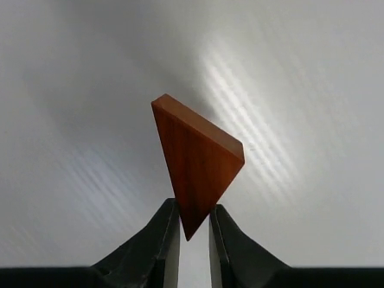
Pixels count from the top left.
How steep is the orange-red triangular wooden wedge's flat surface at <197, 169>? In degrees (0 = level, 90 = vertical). 17 degrees
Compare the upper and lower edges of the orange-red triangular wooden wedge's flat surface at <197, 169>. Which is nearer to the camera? the upper edge
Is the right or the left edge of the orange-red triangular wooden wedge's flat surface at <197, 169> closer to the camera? the right edge
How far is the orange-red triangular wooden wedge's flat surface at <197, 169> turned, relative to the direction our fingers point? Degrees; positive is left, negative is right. 15
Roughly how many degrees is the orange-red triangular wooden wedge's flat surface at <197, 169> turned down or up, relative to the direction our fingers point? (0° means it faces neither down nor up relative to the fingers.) 27 degrees up
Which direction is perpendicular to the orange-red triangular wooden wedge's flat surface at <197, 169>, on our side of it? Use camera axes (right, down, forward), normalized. x=-0.23, y=0.32, z=-0.92
